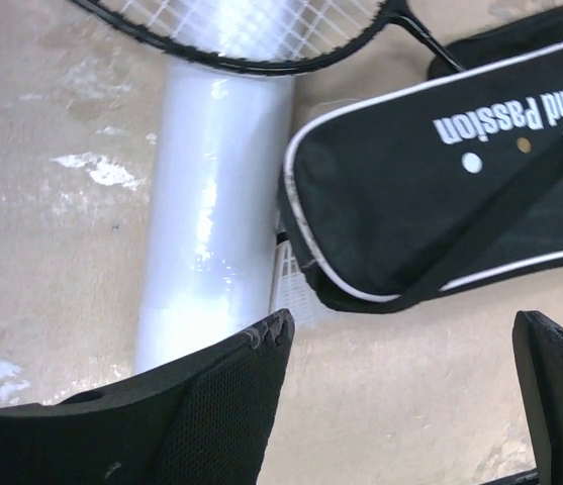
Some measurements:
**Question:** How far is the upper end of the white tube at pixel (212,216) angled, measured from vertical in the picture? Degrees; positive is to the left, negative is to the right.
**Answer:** -4

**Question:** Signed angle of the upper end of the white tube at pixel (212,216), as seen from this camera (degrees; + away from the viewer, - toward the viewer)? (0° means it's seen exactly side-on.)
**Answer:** -6

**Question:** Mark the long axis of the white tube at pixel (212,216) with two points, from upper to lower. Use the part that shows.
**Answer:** (225,59) and (201,371)

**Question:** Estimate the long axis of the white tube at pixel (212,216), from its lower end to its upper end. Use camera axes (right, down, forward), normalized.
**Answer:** (0.09, -0.99, -0.13)

